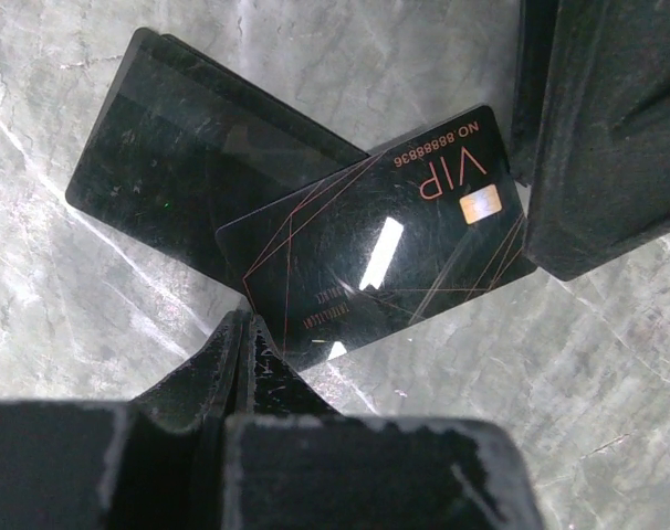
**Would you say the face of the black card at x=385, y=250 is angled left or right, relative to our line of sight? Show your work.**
Normal (right, down, forward): [0.13, 0.31, -0.94]
Result: Right.

